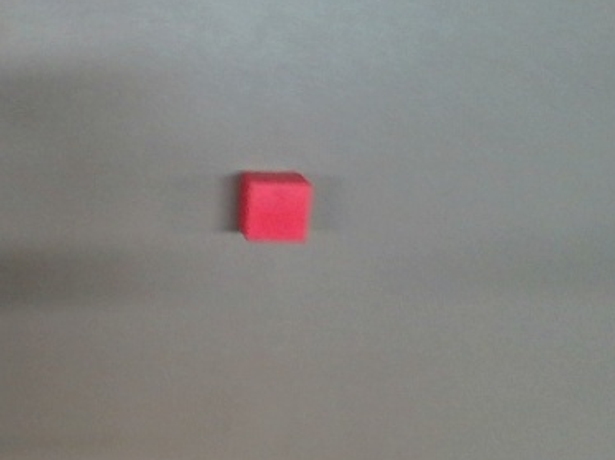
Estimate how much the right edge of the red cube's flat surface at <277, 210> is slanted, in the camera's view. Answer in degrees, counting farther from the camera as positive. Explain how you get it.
Normal (right, down, forward): (0.15, 0.16, -0.98)
Result: 6
